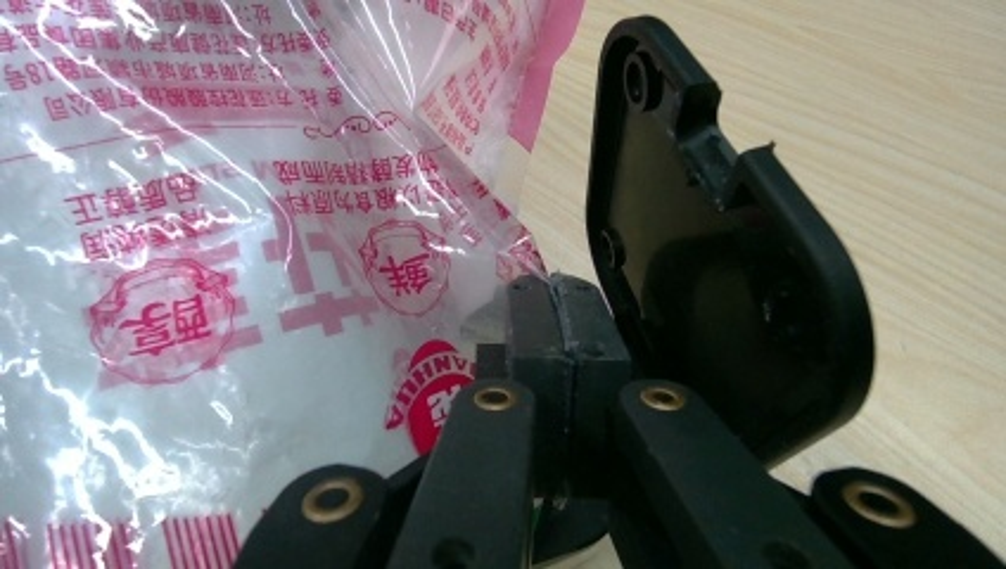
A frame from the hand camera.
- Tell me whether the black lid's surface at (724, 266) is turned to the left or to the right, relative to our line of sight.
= left
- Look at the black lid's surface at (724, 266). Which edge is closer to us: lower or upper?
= upper
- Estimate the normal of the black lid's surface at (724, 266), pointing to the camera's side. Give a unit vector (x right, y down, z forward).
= (-0.96, 0.28, -0.04)
